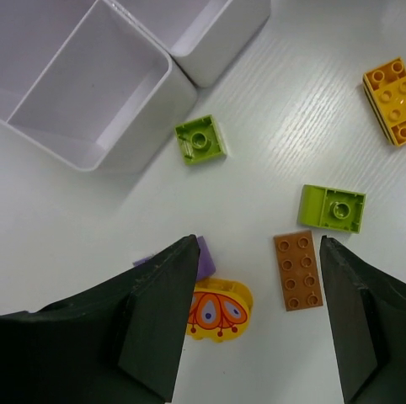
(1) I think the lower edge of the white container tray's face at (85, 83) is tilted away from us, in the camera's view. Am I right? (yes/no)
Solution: yes
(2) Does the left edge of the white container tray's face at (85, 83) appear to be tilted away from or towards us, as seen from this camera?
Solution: towards
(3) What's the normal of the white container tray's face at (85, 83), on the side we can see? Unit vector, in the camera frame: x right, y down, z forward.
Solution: (0.77, 0.62, -0.16)
